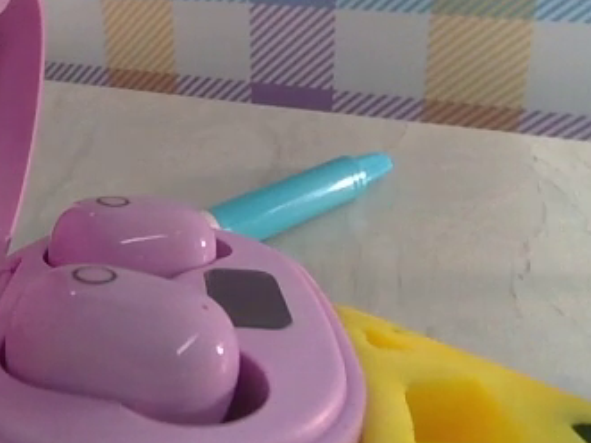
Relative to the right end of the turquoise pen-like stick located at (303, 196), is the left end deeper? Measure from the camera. nope
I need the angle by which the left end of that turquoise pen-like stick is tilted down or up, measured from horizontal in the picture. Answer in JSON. {"direction": "down", "degrees": 23}
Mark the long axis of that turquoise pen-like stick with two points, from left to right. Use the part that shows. (217, 232) and (391, 159)
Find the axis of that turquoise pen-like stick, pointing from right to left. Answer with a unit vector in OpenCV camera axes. [-0.73, 0.33, -0.60]
